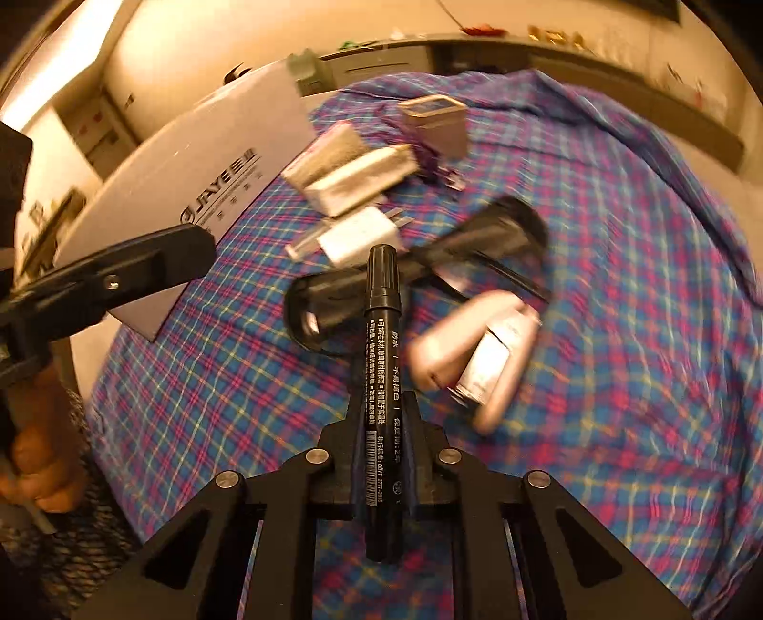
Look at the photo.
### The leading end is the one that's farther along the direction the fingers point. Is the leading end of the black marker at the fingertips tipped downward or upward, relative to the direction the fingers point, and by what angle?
up by 54 degrees

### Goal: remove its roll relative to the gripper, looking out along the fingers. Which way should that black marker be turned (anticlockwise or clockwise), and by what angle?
0 degrees

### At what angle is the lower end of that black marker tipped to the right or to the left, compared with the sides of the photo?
0 degrees

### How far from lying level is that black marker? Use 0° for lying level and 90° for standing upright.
8 degrees

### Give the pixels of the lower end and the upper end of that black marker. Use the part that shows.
[383, 562] and [383, 244]

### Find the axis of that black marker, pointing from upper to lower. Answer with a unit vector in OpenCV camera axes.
[0.00, 0.91, -0.41]

